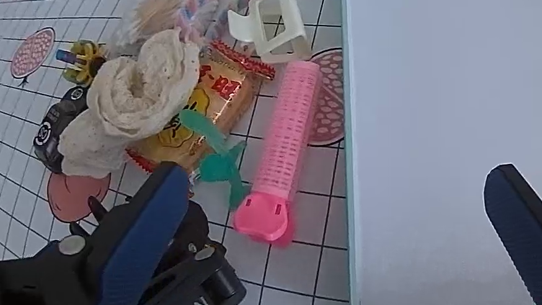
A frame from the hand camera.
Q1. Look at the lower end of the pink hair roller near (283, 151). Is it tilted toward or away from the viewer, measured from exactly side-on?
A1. Toward.

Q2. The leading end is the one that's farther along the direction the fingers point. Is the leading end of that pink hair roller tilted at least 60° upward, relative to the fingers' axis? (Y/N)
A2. N

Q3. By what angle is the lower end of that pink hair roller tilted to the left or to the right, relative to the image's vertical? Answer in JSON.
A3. {"direction": "left", "degrees": 15}

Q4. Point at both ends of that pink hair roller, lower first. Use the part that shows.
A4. (260, 241) and (308, 61)

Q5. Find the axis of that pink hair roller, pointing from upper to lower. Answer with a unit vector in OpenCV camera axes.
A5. (-0.26, 0.93, -0.27)

